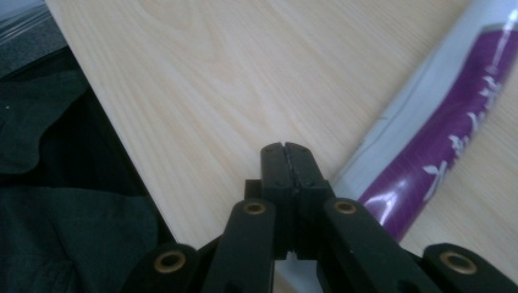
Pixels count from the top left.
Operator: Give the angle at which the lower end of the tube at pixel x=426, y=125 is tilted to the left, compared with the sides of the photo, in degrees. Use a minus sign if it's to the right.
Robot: 34
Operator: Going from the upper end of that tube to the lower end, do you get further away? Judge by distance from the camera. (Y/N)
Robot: N
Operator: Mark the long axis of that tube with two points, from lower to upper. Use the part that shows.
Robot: x=363, y=218 and x=513, y=0
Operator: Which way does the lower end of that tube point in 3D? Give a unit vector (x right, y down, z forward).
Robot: [-0.63, 0.74, -0.22]
